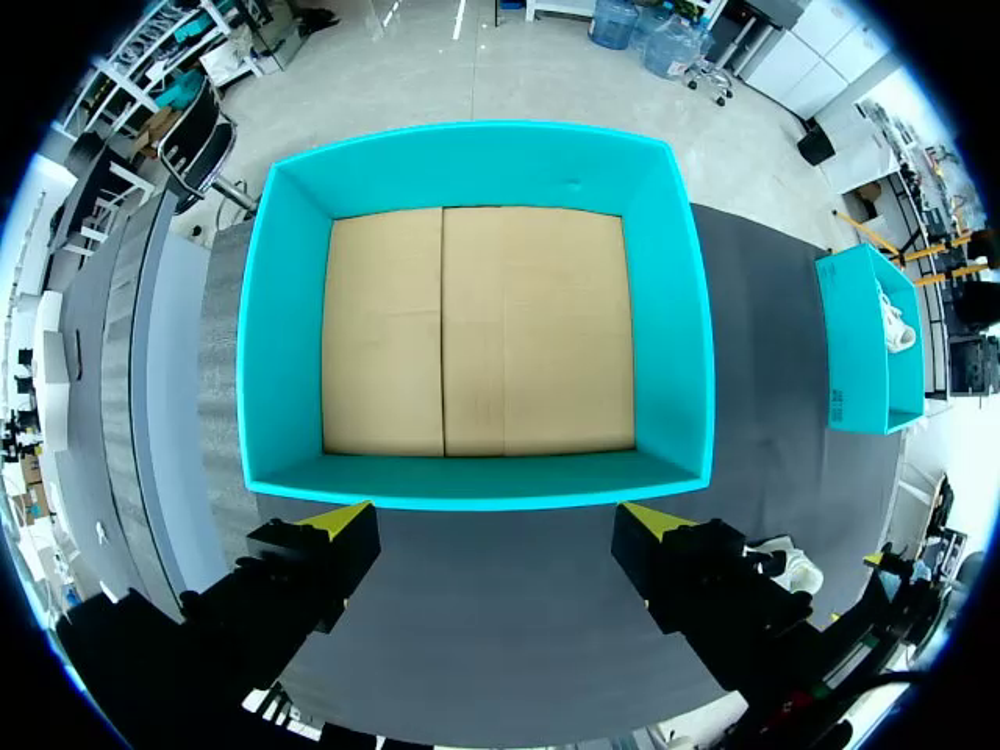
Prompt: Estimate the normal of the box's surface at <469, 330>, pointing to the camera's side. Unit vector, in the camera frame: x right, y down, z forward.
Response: [0.03, -0.03, -1.00]

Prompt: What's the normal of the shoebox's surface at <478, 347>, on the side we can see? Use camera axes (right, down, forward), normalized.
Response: [0.03, -0.03, -1.00]

